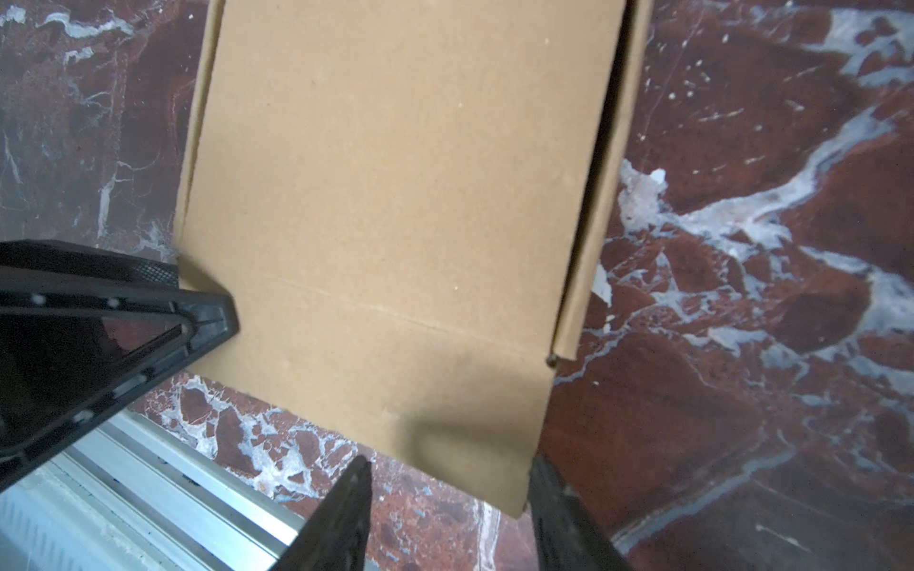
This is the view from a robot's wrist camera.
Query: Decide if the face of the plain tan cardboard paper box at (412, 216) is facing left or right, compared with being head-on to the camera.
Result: Left.
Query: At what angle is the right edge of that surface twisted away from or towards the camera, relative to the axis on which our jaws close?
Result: Towards by 18°.
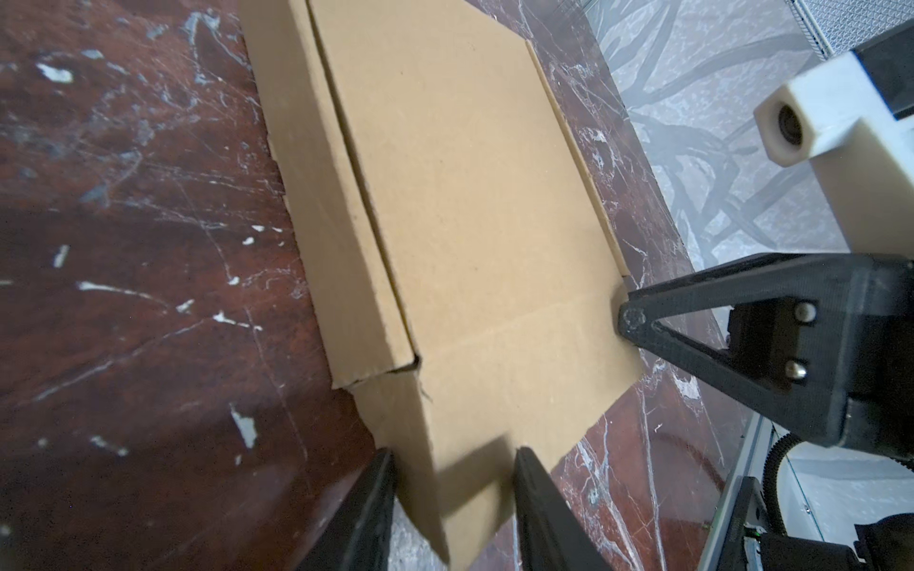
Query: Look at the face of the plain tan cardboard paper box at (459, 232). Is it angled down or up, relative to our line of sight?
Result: Up.
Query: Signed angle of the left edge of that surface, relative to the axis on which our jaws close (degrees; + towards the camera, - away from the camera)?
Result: 38
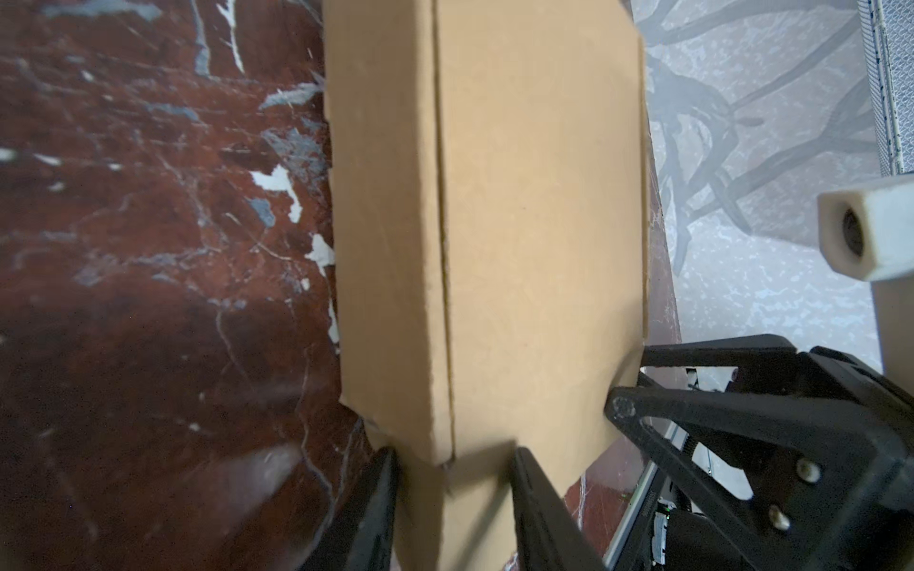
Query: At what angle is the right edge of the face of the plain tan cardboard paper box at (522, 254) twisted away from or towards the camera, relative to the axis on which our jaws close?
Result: Away by 44°.
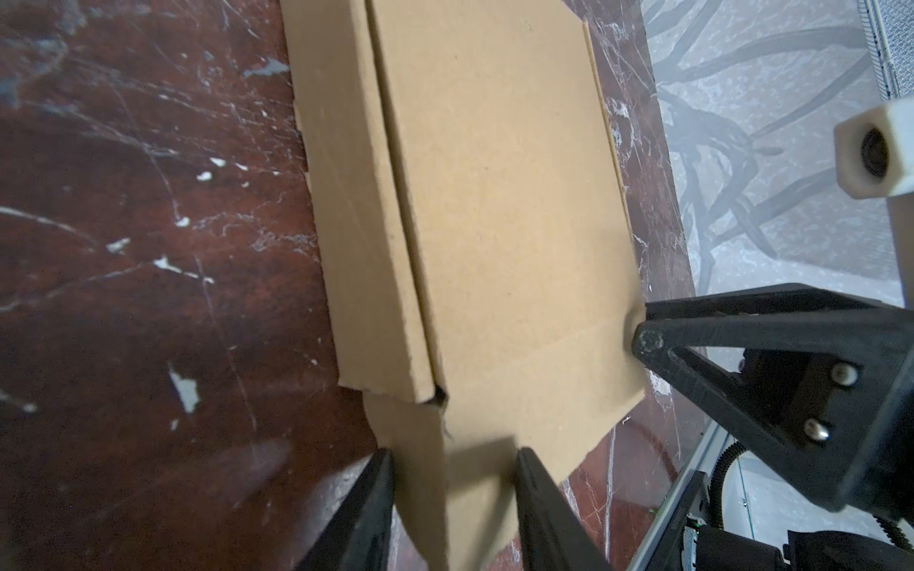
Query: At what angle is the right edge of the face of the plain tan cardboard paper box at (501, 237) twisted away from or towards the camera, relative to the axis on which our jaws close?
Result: Away by 41°.
